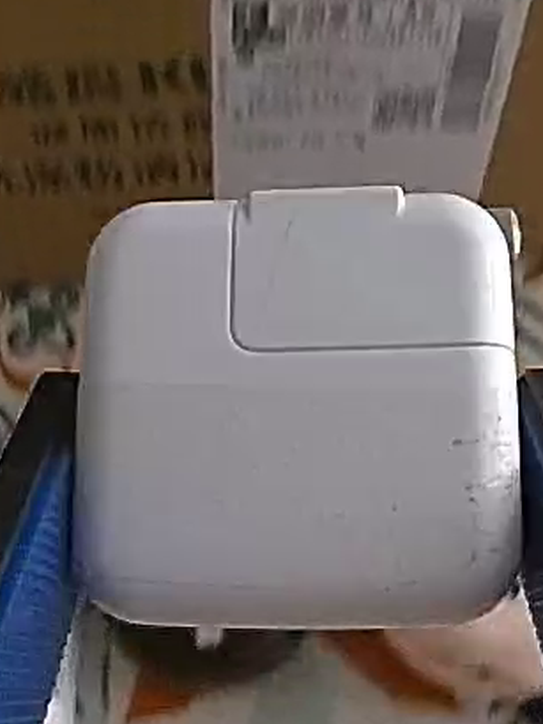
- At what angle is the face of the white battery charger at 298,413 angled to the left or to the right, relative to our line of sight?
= 3 degrees left.
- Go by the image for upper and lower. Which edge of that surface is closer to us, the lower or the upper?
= Lower.
